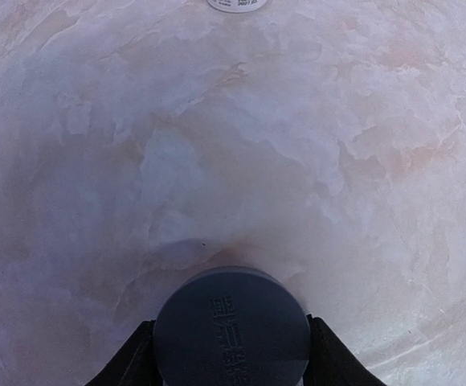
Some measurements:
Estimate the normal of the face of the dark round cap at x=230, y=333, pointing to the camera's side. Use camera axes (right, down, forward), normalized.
(-0.03, -0.26, -0.97)

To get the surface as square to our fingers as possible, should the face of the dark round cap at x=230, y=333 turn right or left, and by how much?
Turn it right by 3°

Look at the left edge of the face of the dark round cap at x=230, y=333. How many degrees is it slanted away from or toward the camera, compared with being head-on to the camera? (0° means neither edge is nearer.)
Away by 2°

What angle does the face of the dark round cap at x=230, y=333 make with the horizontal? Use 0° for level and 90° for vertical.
4°

